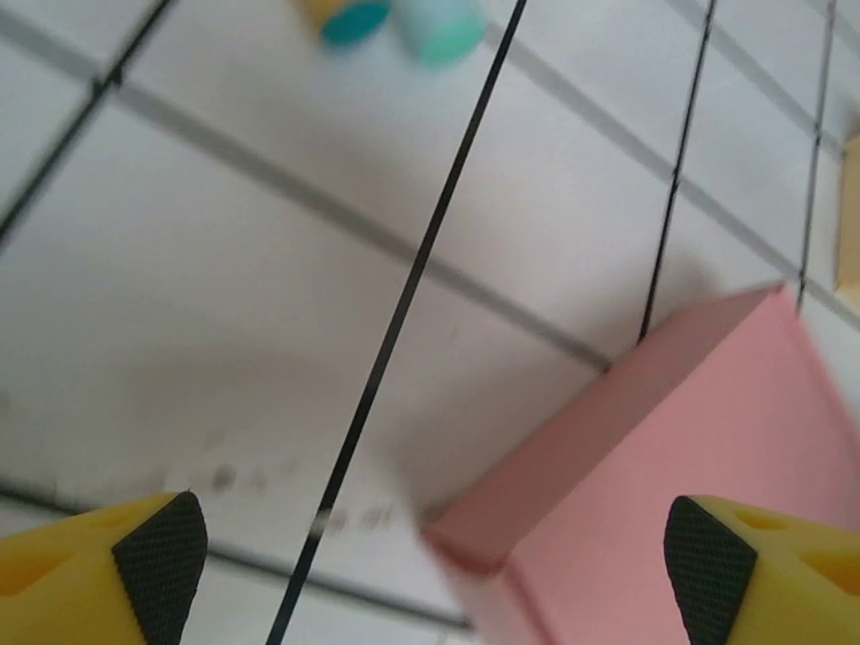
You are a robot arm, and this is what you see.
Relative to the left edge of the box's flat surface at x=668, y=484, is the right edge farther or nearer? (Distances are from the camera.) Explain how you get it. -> Normal (right, down, forward): [0.45, -0.14, -0.88]
Result: Farther.
